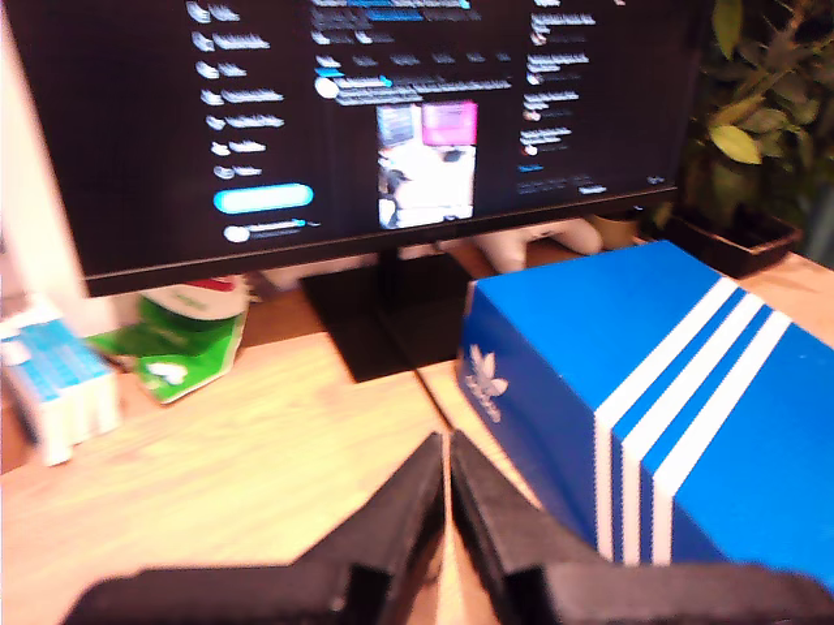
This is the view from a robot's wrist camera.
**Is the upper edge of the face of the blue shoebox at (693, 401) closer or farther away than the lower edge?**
Farther away

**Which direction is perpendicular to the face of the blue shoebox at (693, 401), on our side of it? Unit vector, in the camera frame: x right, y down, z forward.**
[0.03, -0.82, -0.57]

